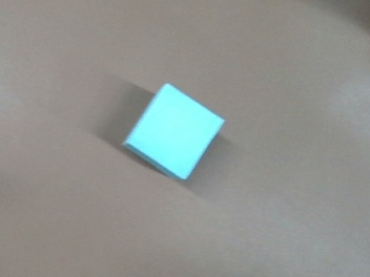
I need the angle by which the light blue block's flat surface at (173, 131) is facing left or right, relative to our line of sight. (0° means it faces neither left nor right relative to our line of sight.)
right by 11°
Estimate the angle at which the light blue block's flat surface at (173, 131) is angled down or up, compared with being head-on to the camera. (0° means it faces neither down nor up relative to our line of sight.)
up by 4°
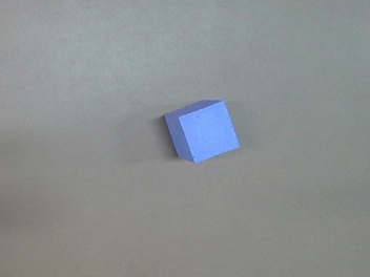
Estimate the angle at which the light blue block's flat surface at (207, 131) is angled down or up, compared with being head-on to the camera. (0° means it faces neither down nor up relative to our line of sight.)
down by 4°
